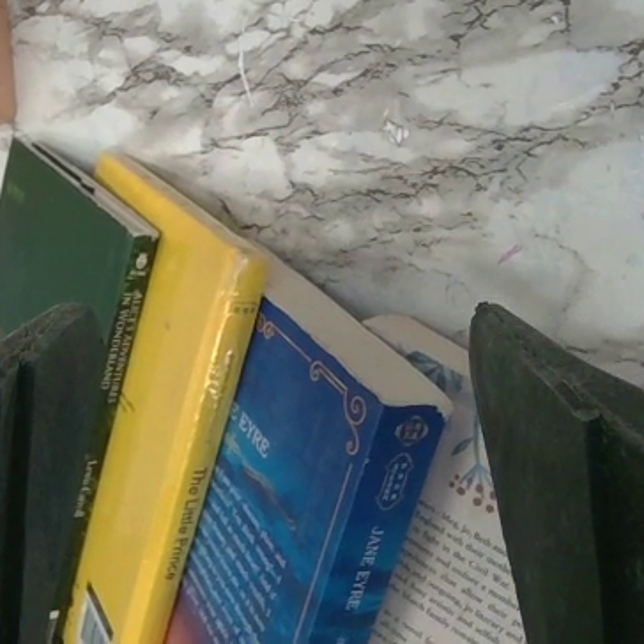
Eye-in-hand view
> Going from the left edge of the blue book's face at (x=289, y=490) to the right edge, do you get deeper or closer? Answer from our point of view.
Closer.
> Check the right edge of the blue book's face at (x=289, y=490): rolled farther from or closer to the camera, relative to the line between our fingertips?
Closer to the camera.
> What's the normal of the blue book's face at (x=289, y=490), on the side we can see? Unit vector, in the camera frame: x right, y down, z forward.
x=-0.81, y=-0.05, z=-0.58
